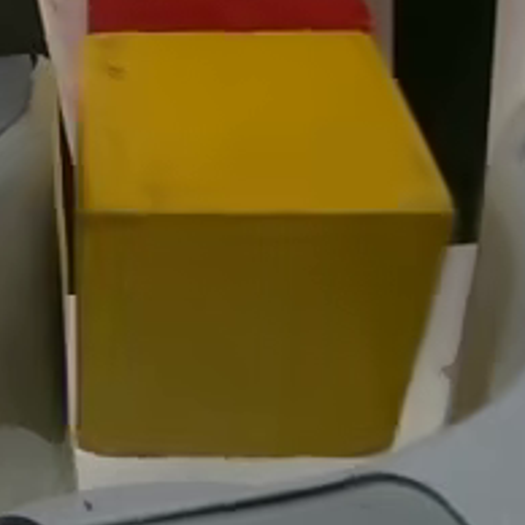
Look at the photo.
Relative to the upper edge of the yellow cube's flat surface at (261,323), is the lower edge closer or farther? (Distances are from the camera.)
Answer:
Farther.
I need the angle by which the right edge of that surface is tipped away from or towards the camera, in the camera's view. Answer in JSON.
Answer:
{"direction": "away", "degrees": 7}
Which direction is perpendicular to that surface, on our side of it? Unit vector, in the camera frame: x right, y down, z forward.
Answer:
(0.10, 0.57, -0.82)
